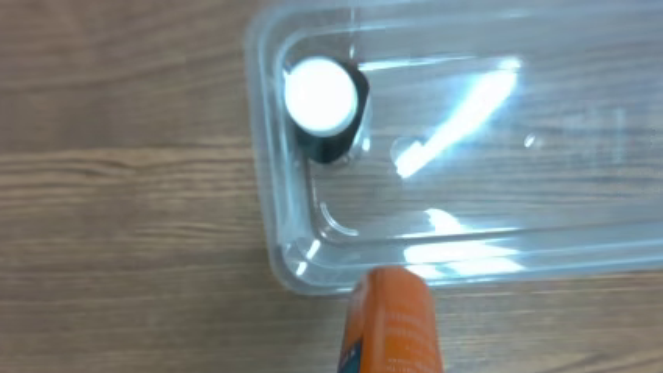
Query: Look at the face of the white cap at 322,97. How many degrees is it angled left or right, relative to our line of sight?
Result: left by 5 deg
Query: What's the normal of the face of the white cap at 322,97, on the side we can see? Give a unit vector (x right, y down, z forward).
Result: [-0.07, 0.08, -0.99]
